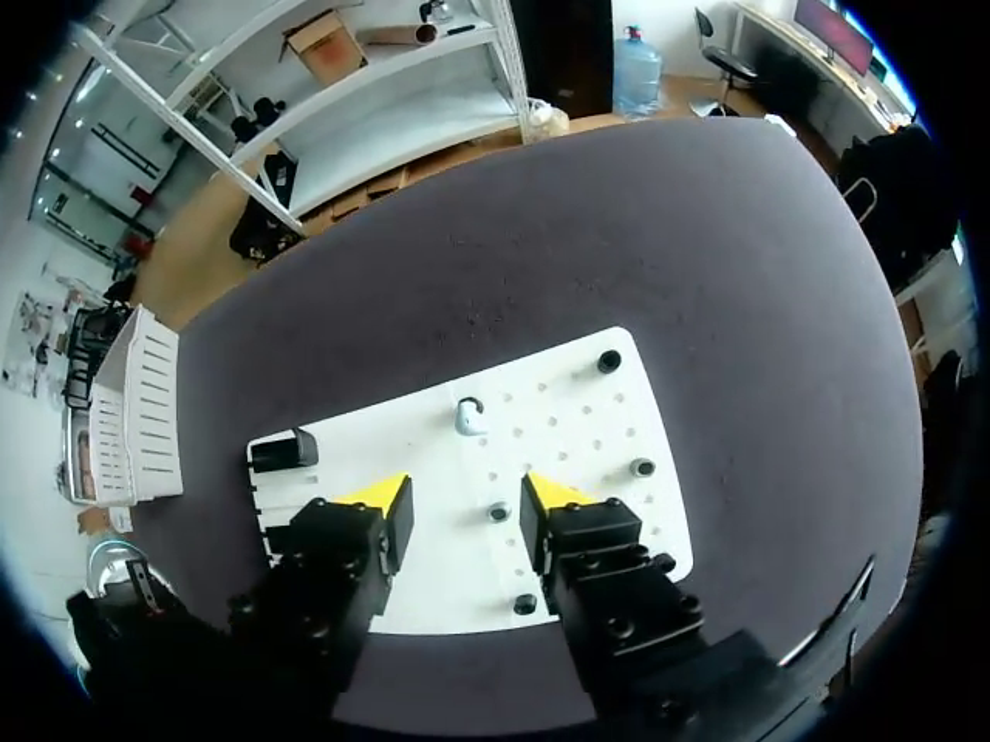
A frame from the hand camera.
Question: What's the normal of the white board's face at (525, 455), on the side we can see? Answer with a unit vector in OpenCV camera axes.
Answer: (-0.17, -0.21, -0.96)

